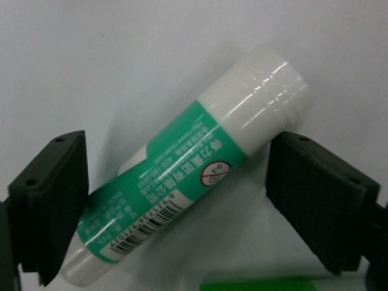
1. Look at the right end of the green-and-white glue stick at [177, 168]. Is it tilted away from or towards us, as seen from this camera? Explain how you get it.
Ends: right [291, 67]; left [59, 273]
Axis, left to right (right, down, forward): x=0.74, y=-0.67, z=-0.10
Result: Towards us
